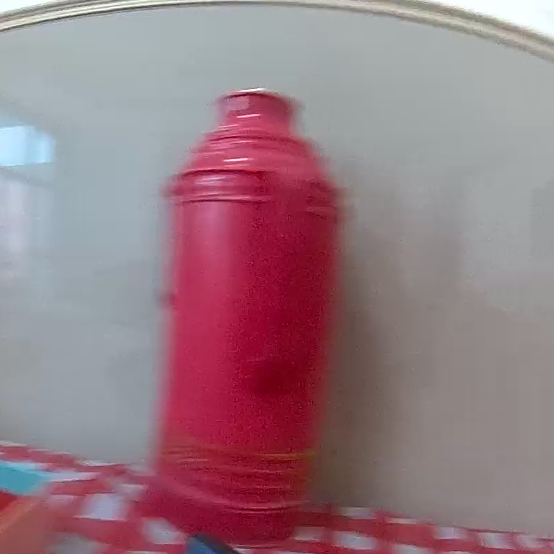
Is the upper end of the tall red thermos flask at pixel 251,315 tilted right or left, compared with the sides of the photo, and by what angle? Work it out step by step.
Ends: upper 254,89; lower 220,542
Result: 4° right
